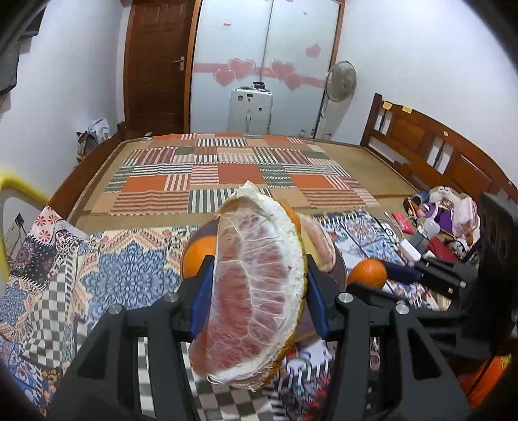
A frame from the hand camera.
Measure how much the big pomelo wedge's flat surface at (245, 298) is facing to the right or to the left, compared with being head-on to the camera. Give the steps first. Normal (right, down, forward): x=-0.37, y=-0.34, z=-0.86
Result: To the left by 26 degrees.
